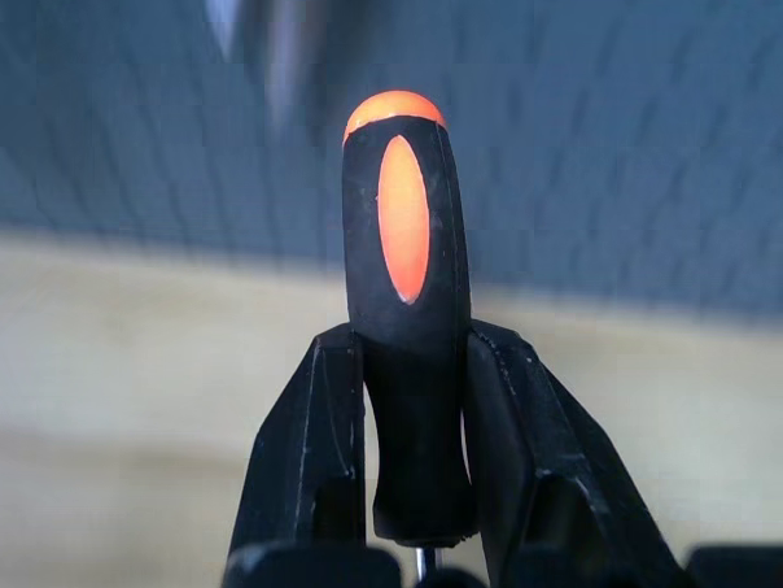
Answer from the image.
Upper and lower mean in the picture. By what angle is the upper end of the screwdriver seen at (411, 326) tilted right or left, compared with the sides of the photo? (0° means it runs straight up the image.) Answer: 5° left
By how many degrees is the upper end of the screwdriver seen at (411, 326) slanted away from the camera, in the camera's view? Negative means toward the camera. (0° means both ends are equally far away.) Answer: 2
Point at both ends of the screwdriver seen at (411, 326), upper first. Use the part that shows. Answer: (391, 91) and (432, 576)
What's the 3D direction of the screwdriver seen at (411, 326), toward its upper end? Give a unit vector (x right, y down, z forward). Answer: [-0.08, -0.99, 0.10]
